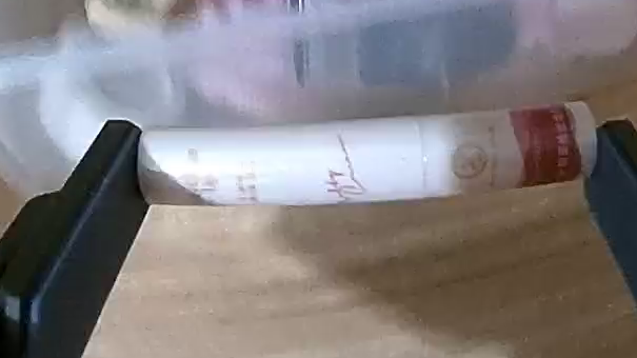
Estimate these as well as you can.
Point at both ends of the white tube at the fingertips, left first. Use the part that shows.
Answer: x=139, y=167 and x=597, y=141
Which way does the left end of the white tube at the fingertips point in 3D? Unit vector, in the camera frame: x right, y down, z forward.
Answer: [-1.00, 0.05, 0.03]
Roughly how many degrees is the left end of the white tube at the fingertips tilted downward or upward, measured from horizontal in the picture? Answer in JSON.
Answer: {"direction": "down", "degrees": 3}
